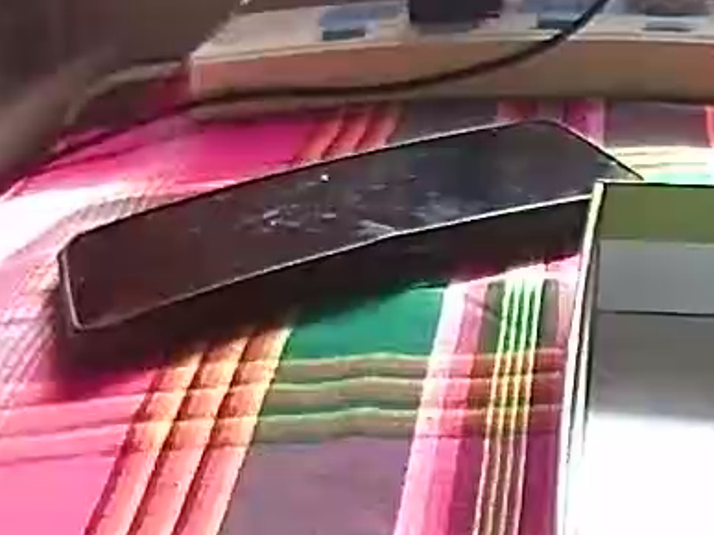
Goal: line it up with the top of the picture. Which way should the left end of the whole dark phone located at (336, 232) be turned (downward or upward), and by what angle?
turn it upward by 14°
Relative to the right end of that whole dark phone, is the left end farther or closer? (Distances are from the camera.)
closer
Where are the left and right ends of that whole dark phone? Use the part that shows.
(51, 320) and (630, 175)
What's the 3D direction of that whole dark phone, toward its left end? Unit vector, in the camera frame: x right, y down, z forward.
[-0.95, 0.20, -0.23]
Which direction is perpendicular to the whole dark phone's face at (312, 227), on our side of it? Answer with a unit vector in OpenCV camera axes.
[-0.10, -0.90, -0.43]
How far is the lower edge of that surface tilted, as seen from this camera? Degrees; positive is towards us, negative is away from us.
67
